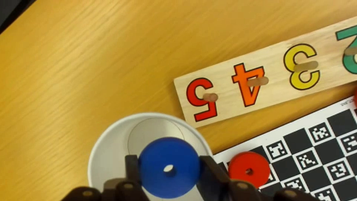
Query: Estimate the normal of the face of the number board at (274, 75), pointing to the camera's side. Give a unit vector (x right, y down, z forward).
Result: x=0.02, y=0.06, z=-1.00
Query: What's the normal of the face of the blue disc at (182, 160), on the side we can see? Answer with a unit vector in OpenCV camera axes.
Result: x=0.13, y=0.02, z=-0.99
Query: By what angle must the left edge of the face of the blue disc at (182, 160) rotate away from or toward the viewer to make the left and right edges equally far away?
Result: turn it away from the viewer by 8 deg
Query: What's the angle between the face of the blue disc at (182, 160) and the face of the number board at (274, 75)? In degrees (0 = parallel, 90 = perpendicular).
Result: 7 deg
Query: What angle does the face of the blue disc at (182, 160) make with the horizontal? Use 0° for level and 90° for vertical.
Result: 7 deg
